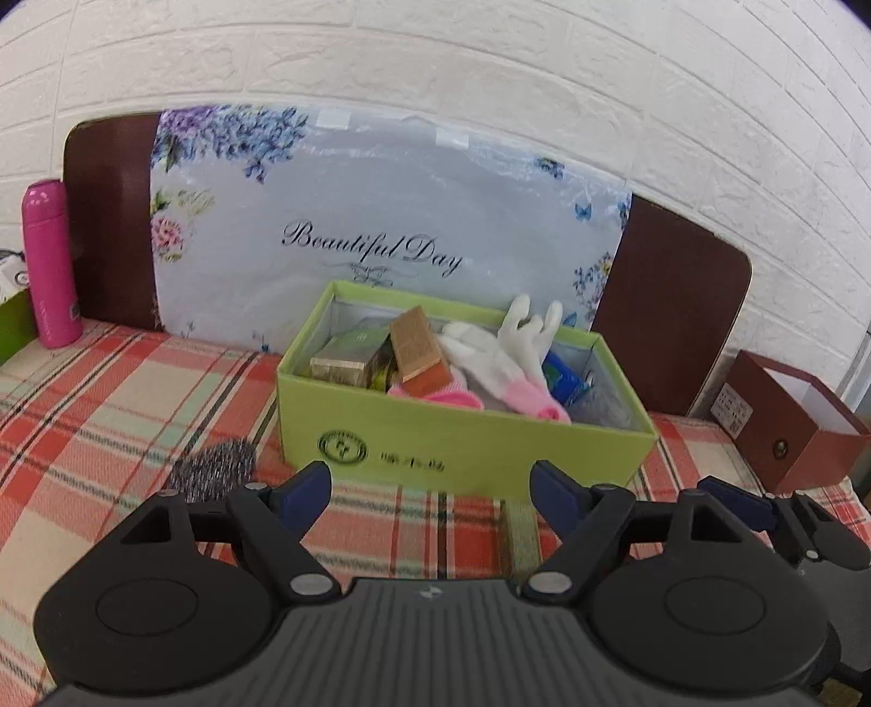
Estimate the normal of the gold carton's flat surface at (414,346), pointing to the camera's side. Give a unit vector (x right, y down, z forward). (-0.43, -0.68, -0.60)
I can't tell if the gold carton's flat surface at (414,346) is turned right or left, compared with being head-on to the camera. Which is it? Left.
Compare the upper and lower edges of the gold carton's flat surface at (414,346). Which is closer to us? The lower edge.
